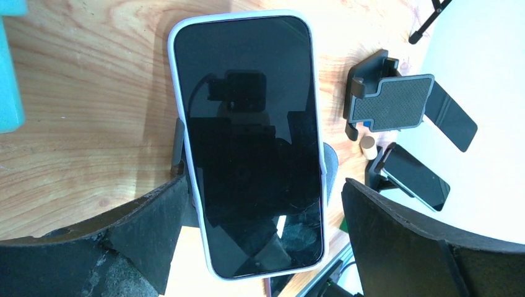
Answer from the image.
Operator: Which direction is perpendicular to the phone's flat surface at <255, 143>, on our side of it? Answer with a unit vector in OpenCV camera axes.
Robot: (0.11, 0.20, -0.97)
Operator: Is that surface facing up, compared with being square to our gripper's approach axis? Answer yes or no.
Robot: Yes
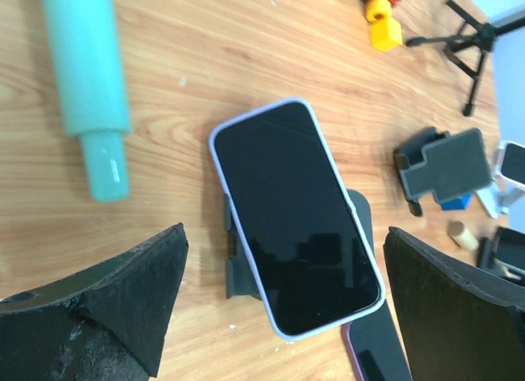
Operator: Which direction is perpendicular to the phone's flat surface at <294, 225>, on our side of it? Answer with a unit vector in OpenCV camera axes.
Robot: (-0.14, -0.17, -0.98)
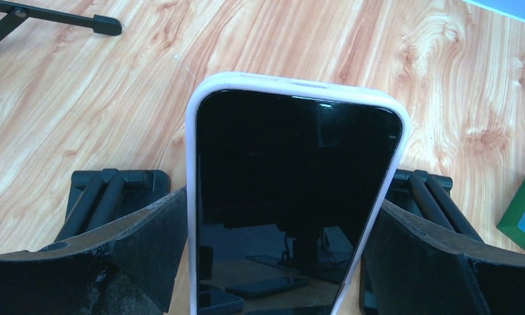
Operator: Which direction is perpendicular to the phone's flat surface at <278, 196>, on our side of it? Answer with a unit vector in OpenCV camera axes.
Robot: (0.03, 0.47, -0.88)
